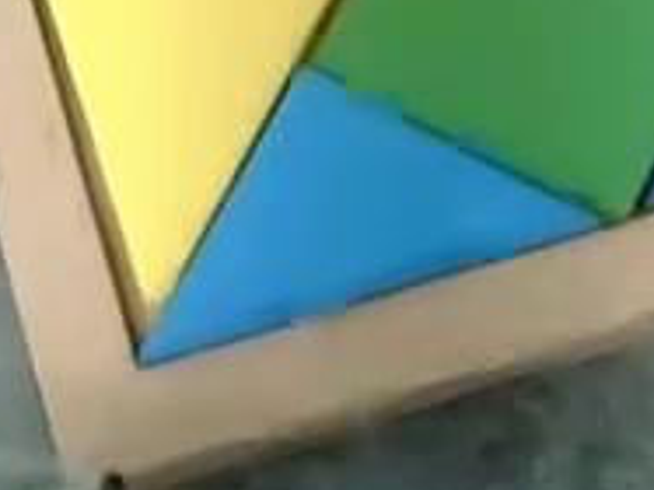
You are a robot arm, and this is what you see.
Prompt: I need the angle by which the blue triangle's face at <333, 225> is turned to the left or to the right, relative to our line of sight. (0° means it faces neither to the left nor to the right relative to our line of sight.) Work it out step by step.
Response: Normal (right, down, forward): (0.01, -0.29, -0.96)
Result: right by 1 deg

